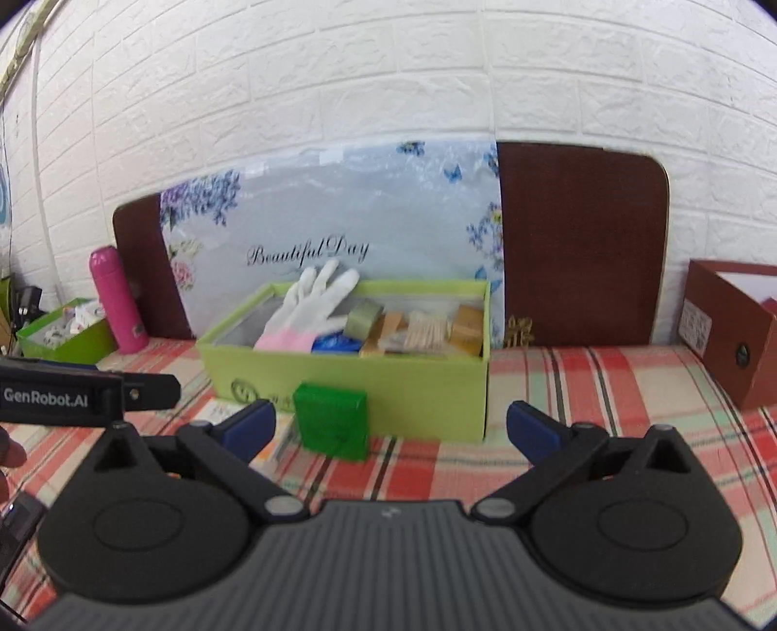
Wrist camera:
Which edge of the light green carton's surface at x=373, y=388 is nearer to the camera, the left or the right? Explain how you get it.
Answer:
Normal (right, down, forward): [-0.25, 0.48, -0.84]
Result: The right edge.
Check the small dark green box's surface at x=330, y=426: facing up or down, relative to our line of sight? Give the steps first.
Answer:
Normal (right, down, forward): [-0.27, 0.31, -0.91]
Result: Down.
